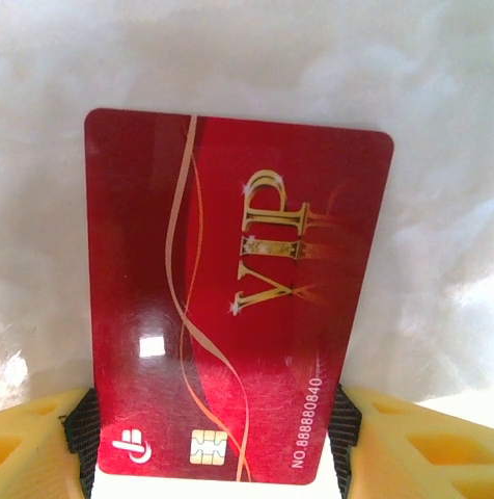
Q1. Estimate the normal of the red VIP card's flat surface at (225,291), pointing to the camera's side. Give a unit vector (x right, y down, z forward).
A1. (0.10, 0.36, -0.93)

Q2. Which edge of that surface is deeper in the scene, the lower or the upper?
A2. The lower edge

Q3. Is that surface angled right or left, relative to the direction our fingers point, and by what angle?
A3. Right by 1 deg

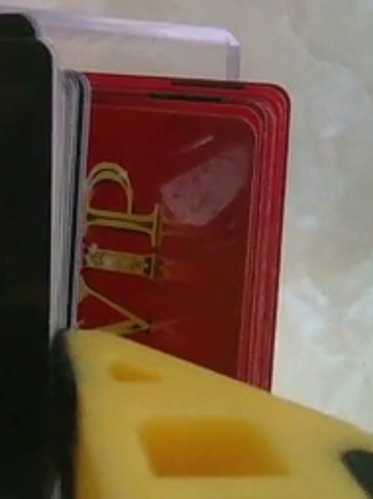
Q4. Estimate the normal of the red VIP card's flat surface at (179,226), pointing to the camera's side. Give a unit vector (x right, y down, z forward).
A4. (-0.03, 0.17, -0.98)

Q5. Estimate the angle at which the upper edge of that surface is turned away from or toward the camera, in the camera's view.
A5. Toward the camera by 8 deg

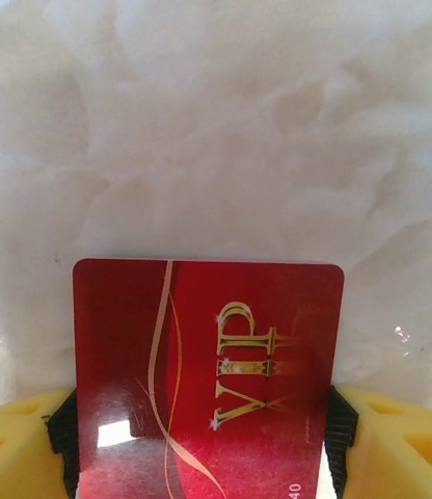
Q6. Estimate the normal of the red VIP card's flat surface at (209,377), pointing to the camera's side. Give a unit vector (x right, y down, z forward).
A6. (0.09, 0.21, -0.97)

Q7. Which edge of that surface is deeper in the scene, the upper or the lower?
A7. The lower edge

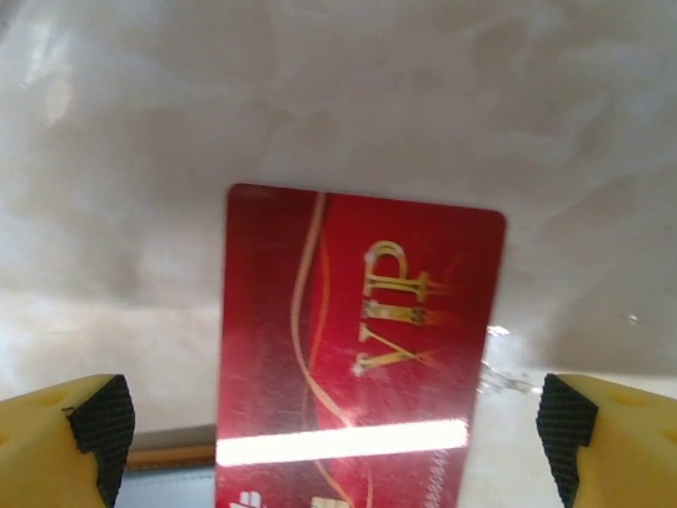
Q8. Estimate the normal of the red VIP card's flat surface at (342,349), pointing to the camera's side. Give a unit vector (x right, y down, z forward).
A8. (-0.13, 0.41, -0.90)

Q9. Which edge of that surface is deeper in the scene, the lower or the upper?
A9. The lower edge

